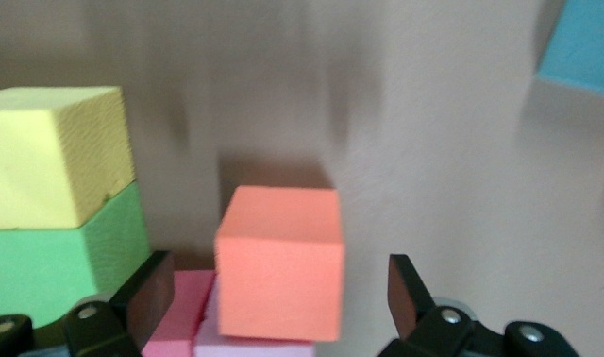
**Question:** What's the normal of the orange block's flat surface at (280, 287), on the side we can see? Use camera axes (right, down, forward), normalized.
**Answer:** x=-0.03, y=0.39, z=-0.92

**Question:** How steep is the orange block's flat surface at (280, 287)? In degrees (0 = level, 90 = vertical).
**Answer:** 1°.

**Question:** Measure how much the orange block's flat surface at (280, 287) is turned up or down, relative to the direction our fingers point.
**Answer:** 11° down.

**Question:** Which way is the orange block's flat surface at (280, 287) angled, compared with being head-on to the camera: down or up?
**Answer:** Down.

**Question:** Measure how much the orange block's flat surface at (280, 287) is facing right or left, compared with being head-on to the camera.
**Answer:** 6° left.

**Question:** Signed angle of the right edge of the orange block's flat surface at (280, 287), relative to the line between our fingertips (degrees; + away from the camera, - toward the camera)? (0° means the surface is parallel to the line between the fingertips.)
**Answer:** -1

